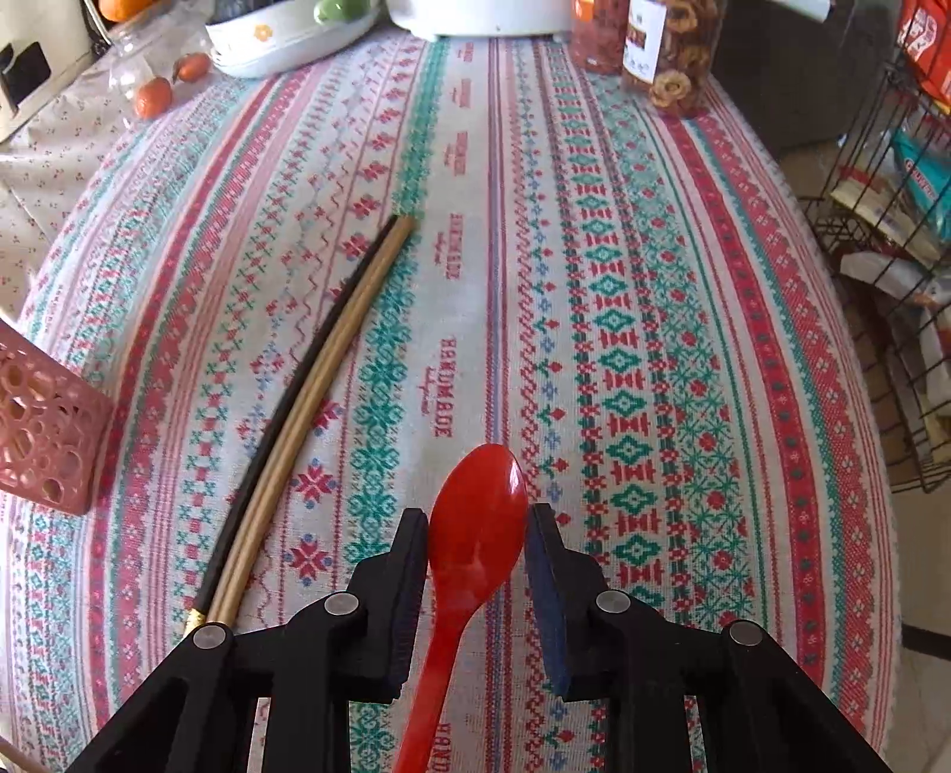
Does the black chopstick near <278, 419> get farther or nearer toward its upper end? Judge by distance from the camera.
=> farther
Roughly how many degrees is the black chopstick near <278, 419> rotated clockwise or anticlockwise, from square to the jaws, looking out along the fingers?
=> 24 degrees clockwise
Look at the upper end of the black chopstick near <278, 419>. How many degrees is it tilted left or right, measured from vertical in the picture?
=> 26 degrees right
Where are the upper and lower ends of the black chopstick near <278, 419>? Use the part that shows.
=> <396, 215> and <192, 636>
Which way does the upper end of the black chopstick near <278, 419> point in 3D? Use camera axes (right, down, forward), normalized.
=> (0.35, -0.86, 0.37)
